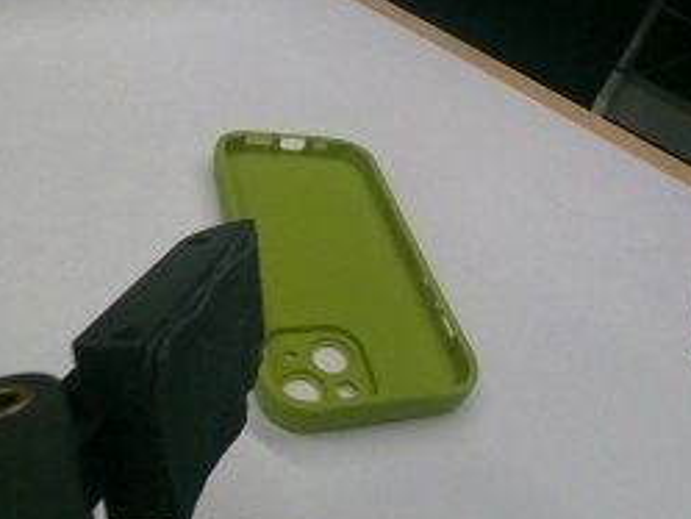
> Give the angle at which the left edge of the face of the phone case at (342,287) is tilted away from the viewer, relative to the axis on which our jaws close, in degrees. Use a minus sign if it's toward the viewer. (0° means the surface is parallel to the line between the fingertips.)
-18
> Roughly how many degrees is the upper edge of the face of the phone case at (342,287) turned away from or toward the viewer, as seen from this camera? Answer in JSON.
{"direction": "away", "degrees": 45}
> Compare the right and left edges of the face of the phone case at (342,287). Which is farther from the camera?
the right edge
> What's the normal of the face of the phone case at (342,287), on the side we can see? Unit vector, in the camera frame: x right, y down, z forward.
(0.24, -0.71, -0.66)
